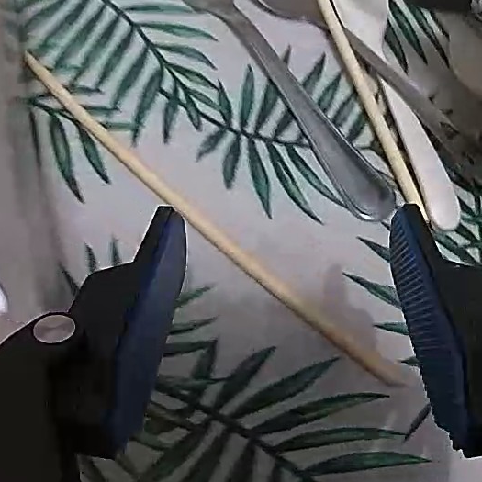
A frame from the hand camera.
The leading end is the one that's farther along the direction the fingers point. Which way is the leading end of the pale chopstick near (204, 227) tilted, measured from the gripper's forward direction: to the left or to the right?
Left
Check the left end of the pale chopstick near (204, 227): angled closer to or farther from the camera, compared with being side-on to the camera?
Farther
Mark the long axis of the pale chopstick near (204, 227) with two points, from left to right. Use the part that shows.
(22, 54) and (400, 382)
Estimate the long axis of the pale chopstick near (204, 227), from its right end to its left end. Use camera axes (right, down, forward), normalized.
(-0.75, -0.64, 0.18)
